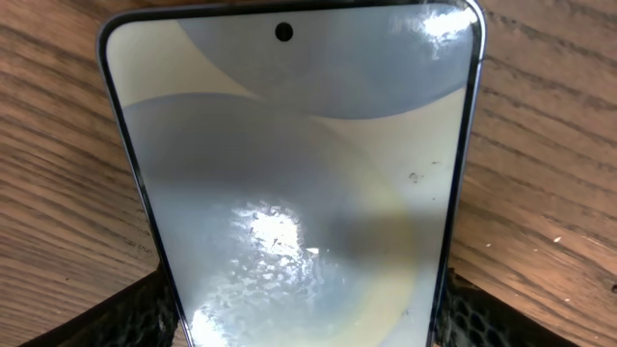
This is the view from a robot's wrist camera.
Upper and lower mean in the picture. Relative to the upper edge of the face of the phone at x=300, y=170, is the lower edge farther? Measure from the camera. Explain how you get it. Normal (right, down, forward): (-0.04, 0.39, -0.92)
Result: yes
